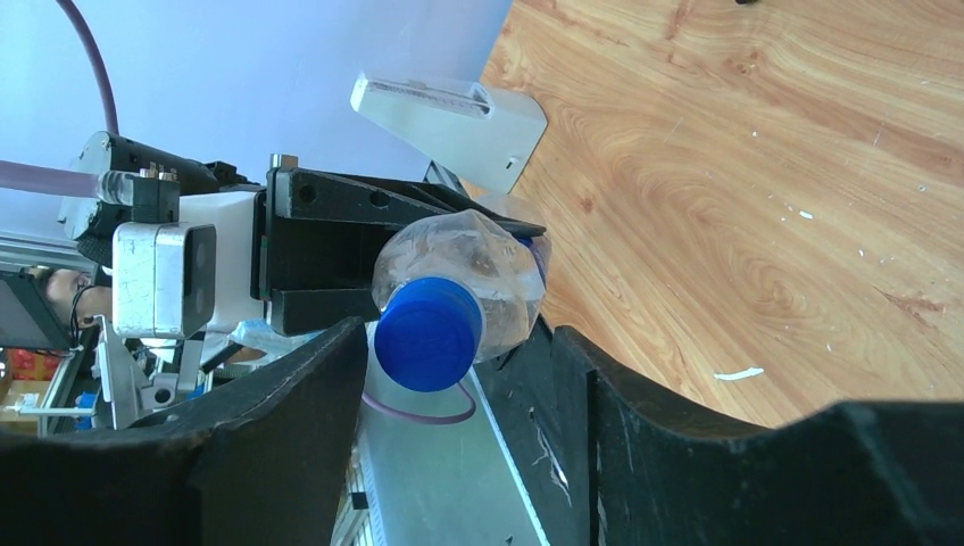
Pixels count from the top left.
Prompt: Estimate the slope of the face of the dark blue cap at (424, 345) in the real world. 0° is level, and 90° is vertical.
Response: 60 deg

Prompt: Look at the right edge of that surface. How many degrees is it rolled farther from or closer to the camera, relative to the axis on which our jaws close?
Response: closer by 3 deg

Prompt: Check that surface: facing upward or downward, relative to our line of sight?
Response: down

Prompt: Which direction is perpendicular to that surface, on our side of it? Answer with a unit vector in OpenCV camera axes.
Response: (-0.06, 0.22, -0.97)

